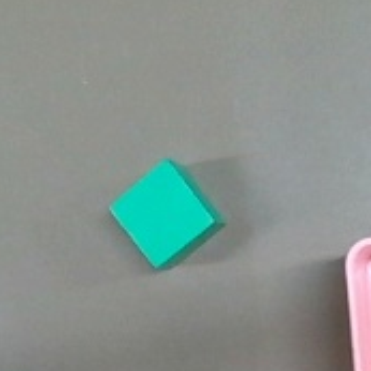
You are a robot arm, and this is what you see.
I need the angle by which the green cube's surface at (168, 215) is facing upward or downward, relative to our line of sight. 1° upward
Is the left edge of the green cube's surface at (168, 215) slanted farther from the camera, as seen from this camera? yes
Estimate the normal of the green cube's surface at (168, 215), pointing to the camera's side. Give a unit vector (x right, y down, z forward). (-0.21, -0.05, -0.98)
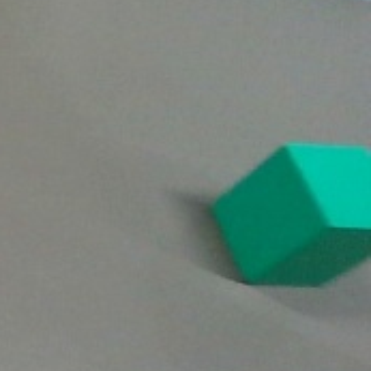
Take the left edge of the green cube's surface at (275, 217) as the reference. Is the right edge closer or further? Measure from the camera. closer
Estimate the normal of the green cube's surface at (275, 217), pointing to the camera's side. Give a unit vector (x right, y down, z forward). (-0.65, -0.17, -0.74)
